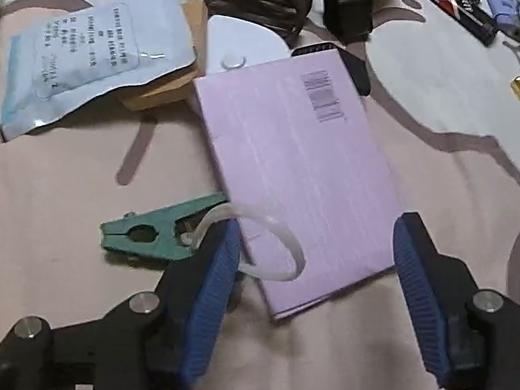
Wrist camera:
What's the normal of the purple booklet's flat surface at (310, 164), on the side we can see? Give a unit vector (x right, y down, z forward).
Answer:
x=0.16, y=-0.20, z=-0.97
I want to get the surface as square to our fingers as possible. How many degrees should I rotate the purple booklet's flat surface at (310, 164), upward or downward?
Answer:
Turn it 38° downward
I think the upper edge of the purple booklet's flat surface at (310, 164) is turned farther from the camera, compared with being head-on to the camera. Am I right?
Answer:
Yes
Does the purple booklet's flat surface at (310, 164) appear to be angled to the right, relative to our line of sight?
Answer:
Yes
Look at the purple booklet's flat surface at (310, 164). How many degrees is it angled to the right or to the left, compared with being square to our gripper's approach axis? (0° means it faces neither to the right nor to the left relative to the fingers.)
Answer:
19° to the right
